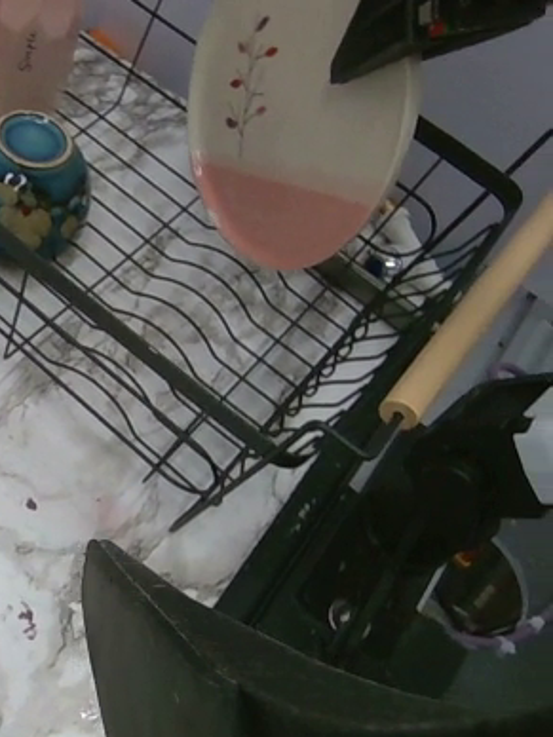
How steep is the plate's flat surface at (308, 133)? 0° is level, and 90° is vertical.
87 deg.
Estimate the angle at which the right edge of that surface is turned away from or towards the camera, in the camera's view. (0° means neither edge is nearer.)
Towards by 40 deg.
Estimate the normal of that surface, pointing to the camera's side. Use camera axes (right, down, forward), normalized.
[-0.66, 0.26, -0.70]
